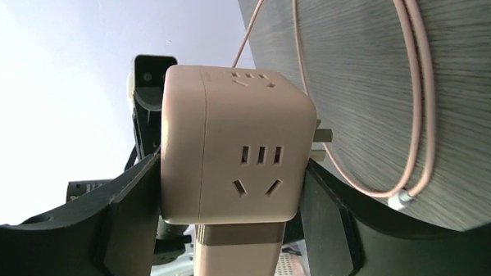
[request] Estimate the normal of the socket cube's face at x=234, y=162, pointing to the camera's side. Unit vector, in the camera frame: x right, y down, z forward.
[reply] (0.17, 0.40, -0.90)
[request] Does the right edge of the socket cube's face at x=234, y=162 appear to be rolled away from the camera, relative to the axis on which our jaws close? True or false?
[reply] true
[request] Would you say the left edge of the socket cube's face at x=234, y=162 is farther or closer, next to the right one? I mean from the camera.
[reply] closer
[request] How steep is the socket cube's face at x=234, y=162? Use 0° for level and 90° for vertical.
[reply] 88 degrees
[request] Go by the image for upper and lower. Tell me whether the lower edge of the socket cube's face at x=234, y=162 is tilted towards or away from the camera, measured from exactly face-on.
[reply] away from the camera
